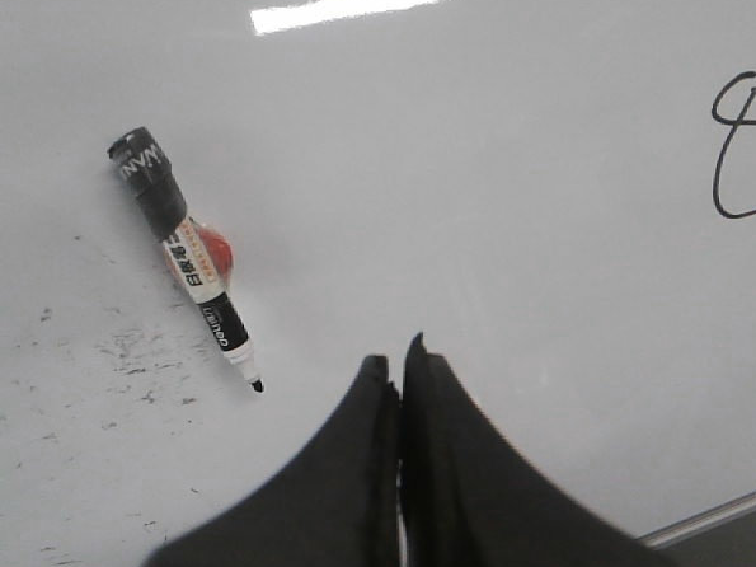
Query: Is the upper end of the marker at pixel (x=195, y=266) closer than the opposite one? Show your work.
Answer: Ends: upper (x=124, y=133); lower (x=260, y=391)
Axis, lower to upper (right, down, forward): (-0.33, -0.85, -0.42)
Result: Yes.
